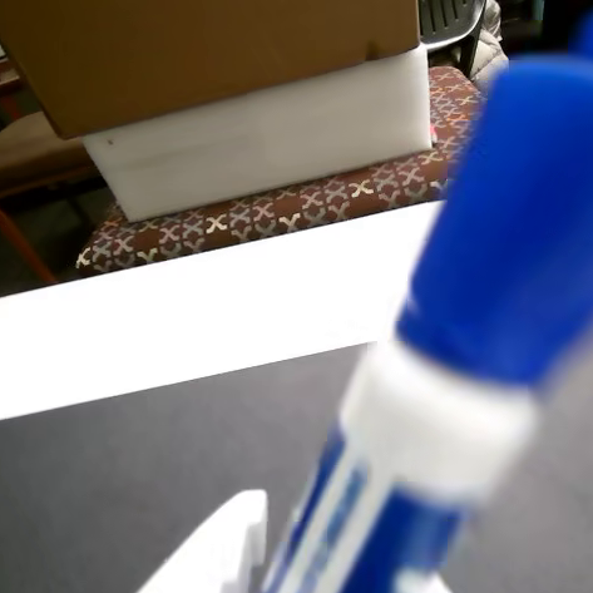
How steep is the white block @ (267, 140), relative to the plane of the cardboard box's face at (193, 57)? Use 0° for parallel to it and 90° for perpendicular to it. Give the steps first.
Ends: left (102, 185); right (430, 94)
Axis, right to left (right, down, forward): [-0.96, 0.23, 0.16]
Other normal: [0.02, 0.66, -0.75]
Result: 0 deg
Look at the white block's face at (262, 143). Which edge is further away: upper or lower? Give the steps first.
Normal (right, down, forward): [0.03, 0.67, -0.74]
Result: lower
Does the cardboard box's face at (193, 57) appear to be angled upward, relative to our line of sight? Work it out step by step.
Normal (right, down, forward): [0.02, 0.66, -0.75]
Result: no
